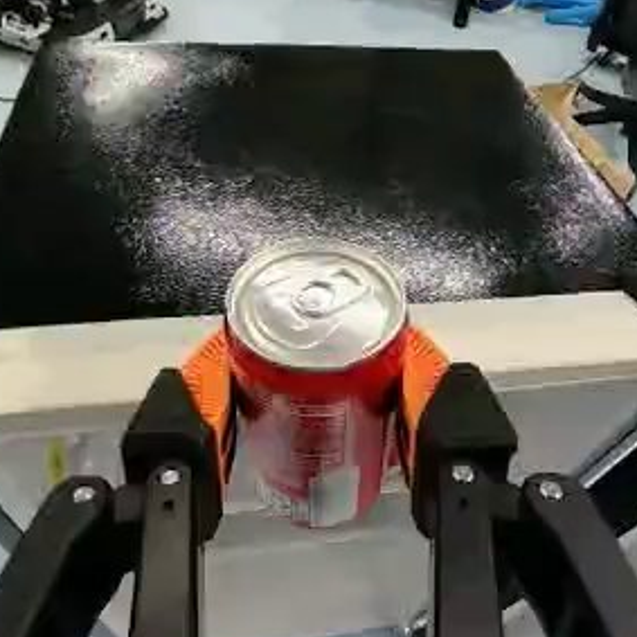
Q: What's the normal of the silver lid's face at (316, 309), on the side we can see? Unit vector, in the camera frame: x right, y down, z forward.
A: [0.02, -0.56, -0.83]
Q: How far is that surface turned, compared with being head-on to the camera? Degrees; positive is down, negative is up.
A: -35
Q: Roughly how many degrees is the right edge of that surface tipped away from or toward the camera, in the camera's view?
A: 1 degree away
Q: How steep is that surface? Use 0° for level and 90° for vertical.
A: 5 degrees
